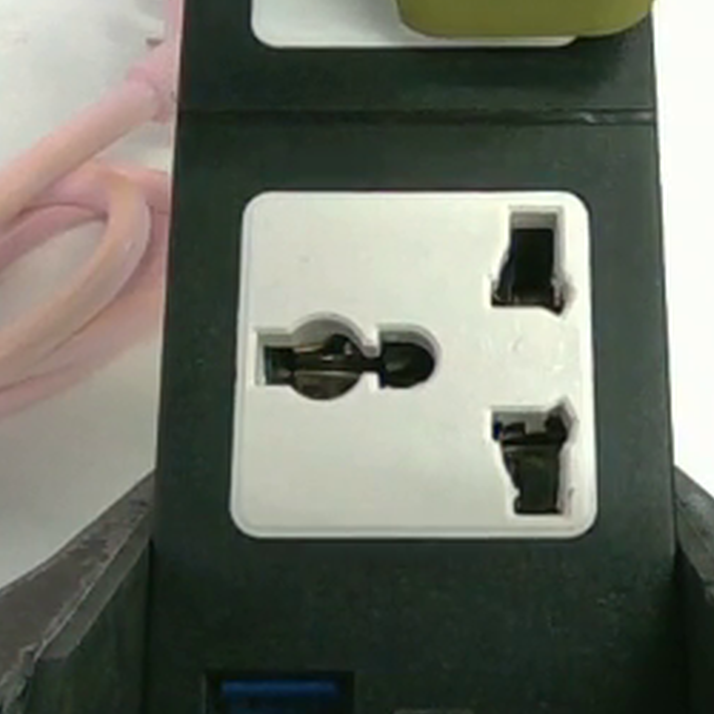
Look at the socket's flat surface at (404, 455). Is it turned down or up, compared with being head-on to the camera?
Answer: up
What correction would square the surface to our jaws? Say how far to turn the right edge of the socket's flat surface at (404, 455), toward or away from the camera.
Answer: 0 degrees
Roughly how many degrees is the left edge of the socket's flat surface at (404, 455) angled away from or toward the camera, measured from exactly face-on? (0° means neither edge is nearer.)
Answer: 2 degrees away
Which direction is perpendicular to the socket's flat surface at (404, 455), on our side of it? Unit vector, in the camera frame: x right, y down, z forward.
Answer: (-0.07, -0.22, -0.97)
